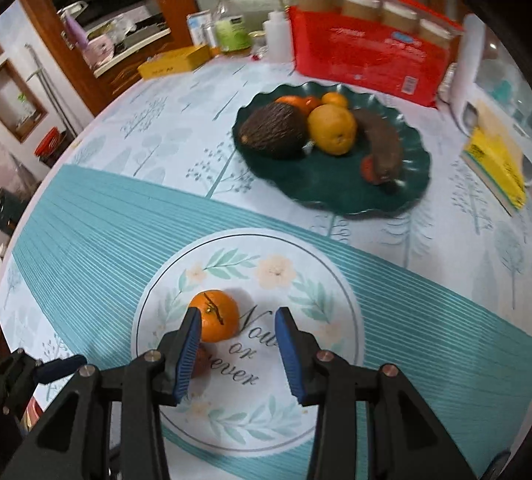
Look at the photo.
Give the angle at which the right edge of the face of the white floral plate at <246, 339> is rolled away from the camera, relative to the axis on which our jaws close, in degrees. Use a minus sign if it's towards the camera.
-11

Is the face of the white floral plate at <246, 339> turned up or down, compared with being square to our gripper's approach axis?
up

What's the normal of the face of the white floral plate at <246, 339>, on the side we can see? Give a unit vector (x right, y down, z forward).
[-0.07, -0.43, -0.90]

